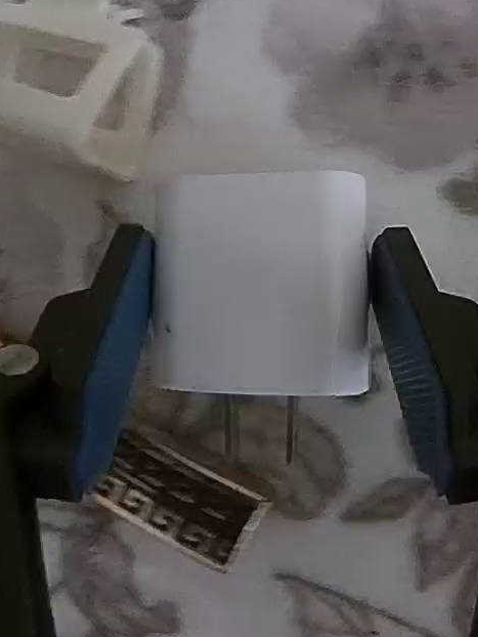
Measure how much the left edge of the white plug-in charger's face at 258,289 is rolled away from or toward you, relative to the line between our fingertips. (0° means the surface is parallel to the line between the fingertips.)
7 deg away
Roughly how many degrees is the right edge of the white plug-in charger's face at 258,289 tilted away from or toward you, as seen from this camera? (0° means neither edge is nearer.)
6 deg toward
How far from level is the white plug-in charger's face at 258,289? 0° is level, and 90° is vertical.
6 deg
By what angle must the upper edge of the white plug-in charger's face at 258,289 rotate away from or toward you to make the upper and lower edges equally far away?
Turn it 4 deg toward me
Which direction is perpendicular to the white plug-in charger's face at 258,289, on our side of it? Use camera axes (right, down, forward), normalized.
(-0.14, -0.02, -0.99)
